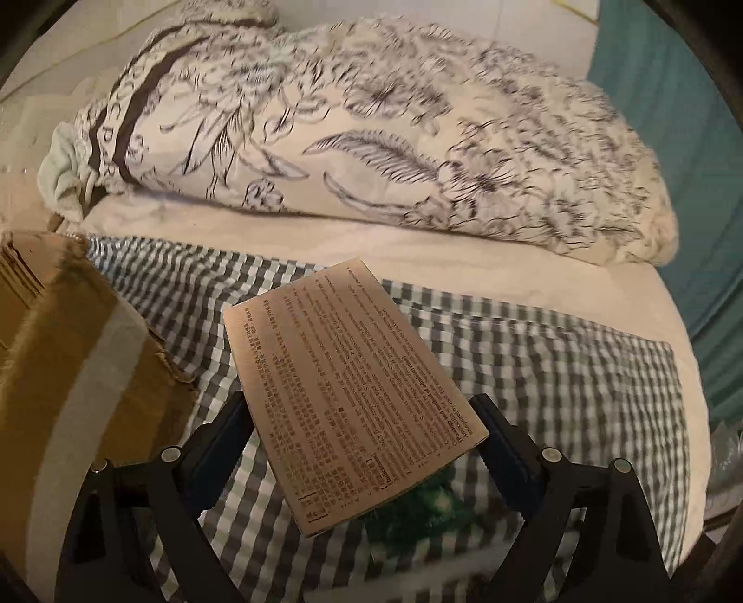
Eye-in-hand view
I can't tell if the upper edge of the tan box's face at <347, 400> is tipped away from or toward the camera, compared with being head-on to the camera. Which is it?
Away.
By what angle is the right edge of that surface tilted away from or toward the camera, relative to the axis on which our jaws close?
Toward by 2 degrees.
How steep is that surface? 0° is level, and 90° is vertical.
3 degrees.
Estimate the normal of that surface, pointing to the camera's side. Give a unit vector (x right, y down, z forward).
x=0.00, y=-0.63, z=-0.78
